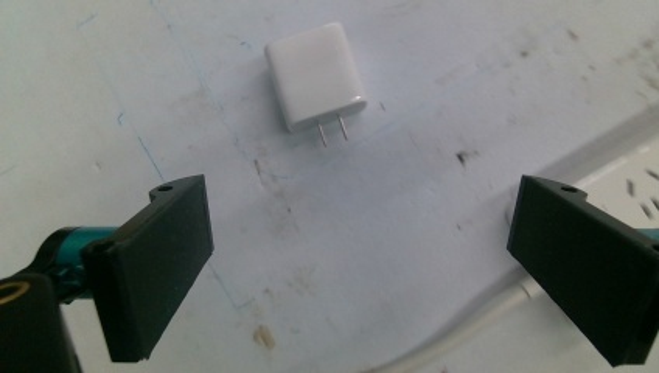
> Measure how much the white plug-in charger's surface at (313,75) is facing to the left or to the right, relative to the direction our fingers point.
to the left by 2°
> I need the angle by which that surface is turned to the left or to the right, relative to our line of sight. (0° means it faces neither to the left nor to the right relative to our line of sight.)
to the left by 5°
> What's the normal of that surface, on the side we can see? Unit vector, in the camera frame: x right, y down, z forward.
(-0.04, -0.02, -1.00)
